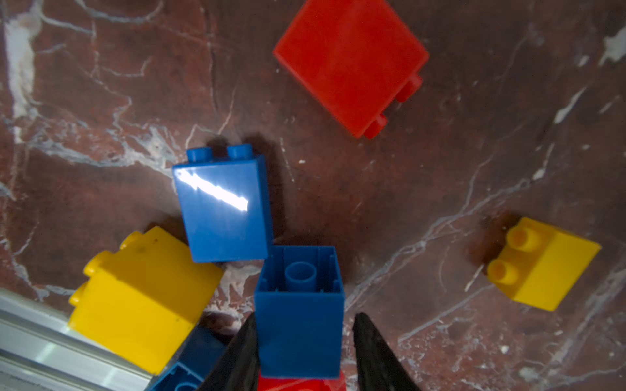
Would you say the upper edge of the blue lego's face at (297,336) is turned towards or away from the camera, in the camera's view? Towards the camera
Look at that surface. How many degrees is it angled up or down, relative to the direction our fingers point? 15 deg up
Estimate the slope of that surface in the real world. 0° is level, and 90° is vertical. 6 deg
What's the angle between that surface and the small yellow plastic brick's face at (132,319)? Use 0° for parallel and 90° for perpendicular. 5 deg
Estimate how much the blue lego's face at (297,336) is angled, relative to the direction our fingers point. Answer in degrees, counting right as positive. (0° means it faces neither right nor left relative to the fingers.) -3
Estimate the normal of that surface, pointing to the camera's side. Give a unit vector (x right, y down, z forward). [-0.01, 0.20, -0.98]
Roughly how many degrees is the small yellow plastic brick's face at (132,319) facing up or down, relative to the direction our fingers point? 10 deg up
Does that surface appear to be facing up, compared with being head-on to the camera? No
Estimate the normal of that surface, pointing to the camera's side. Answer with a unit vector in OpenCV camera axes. [0.02, 0.28, -0.96]
